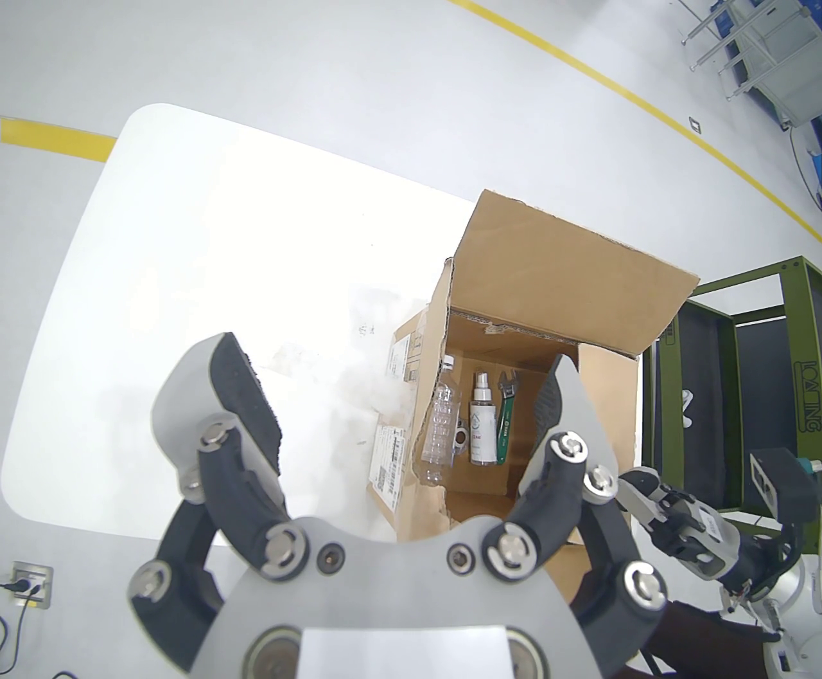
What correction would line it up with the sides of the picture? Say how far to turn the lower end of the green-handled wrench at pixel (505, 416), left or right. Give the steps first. Ends: lower (500, 464); upper (510, 370)
Result: Turn it right by 6°
